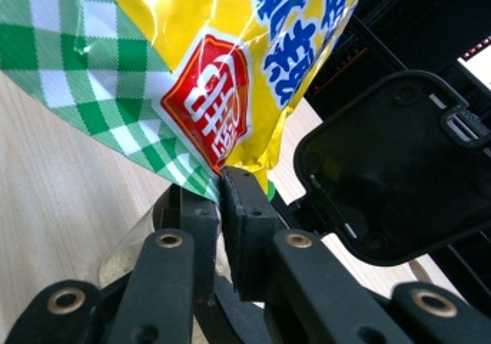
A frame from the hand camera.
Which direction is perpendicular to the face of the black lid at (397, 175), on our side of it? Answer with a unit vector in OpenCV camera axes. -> x=-0.45, y=-0.01, z=-0.89
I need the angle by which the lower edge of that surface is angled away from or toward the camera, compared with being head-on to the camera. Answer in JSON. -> {"direction": "none", "degrees": 0}
